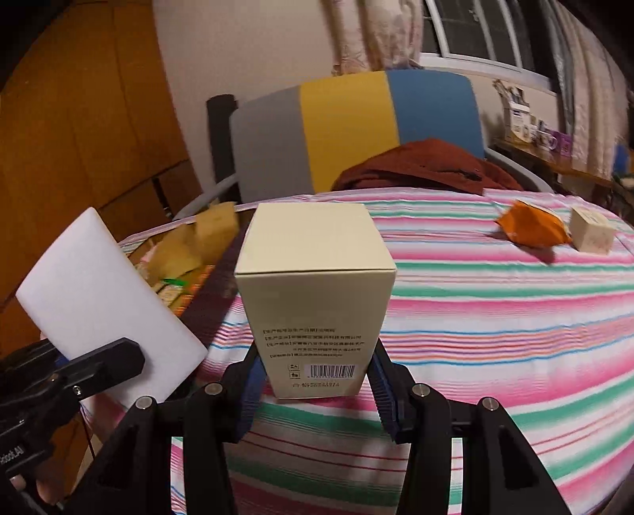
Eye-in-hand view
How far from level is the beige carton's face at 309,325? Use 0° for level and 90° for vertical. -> 87°
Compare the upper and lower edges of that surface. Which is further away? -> lower
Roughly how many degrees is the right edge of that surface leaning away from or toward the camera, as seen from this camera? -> 1° away
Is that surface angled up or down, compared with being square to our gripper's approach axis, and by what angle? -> 26° down
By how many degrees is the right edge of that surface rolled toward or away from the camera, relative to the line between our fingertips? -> 2° away
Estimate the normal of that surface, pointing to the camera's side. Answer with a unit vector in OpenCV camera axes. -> x=0.03, y=0.59, z=-0.81
